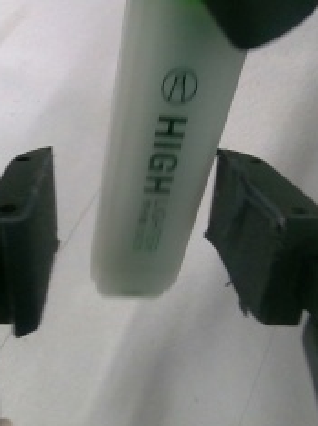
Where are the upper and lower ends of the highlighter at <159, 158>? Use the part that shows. <194, 0> and <129, 299>
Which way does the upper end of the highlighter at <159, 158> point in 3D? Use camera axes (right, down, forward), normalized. (0.19, -0.82, -0.53)
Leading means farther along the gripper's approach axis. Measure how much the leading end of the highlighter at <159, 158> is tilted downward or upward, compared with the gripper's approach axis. 73 deg down
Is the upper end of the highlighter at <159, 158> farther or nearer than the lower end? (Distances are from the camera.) nearer
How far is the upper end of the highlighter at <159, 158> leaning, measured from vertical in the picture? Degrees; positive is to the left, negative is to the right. -12
